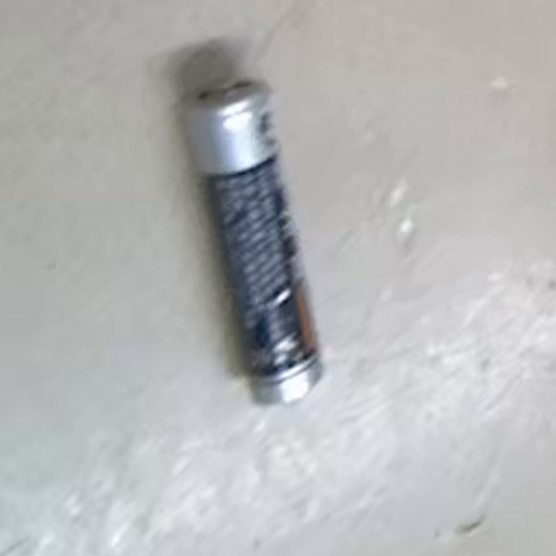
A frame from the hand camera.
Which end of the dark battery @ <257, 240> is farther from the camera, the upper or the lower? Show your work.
Ends: lower <289, 402>; upper <227, 84>
Axis, upper to lower (right, down, forward): (0.23, 0.90, 0.38)
Result: The lower end.
